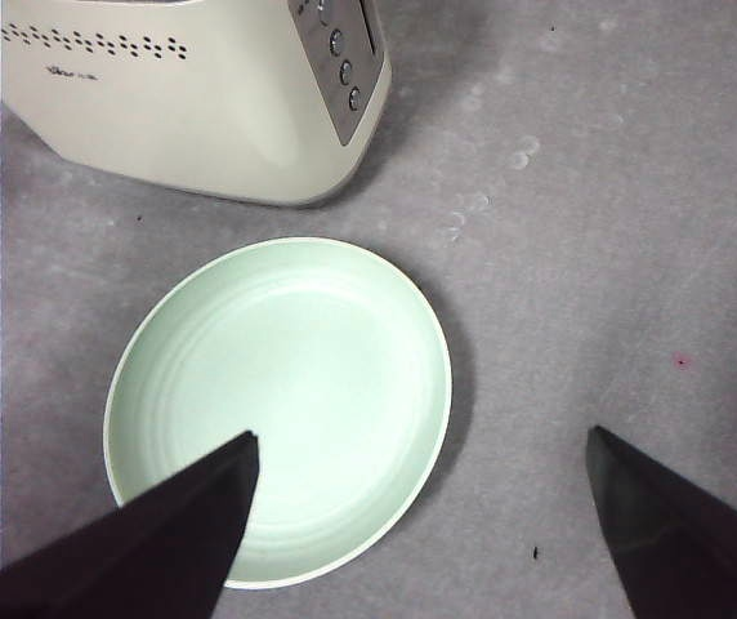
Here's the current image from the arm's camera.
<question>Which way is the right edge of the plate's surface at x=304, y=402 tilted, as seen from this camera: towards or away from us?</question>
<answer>Towards</answer>
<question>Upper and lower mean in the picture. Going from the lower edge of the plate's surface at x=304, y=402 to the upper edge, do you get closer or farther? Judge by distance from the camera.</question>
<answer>Farther</answer>
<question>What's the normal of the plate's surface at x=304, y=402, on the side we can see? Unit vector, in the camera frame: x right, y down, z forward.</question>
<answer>x=-0.19, y=-0.42, z=-0.89</answer>
